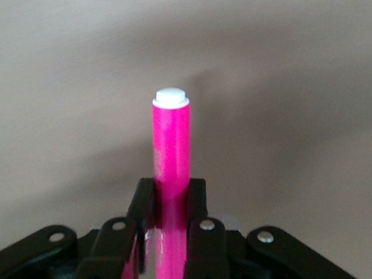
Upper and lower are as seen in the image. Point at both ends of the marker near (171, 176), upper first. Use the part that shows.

(171, 87) and (170, 278)

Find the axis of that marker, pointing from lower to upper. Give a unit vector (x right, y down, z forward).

(0.01, -0.93, -0.38)

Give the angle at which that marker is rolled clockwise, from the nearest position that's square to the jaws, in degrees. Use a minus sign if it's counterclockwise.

2

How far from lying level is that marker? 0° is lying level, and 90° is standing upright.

0°

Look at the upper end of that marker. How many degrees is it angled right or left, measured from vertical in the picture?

0°

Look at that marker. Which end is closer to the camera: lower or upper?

Upper

